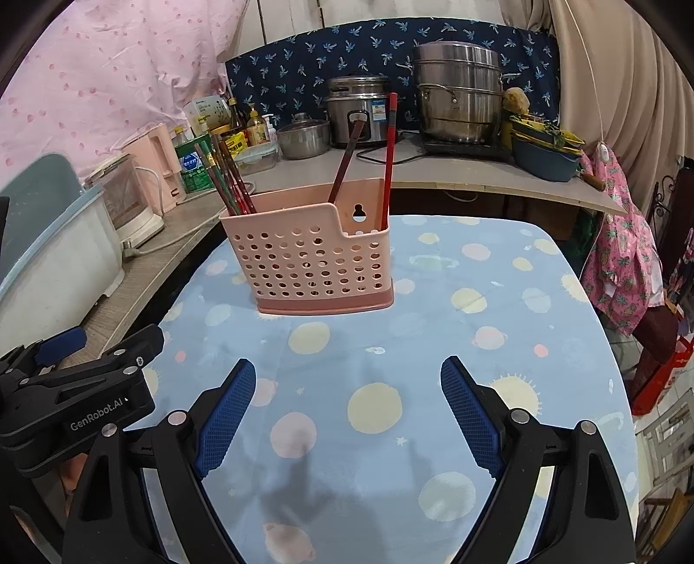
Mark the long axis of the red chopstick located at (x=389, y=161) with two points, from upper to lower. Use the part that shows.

(x=394, y=92) and (x=383, y=230)

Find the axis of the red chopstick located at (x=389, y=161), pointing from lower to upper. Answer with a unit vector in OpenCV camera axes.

x=0.05, y=-0.89, z=-0.46

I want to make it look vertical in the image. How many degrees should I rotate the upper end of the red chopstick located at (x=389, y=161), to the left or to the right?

turn it to the left by 4 degrees

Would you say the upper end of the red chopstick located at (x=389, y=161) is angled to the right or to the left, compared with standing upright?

to the right

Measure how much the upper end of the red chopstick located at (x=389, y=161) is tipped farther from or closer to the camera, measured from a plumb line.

farther from the camera by 15 degrees

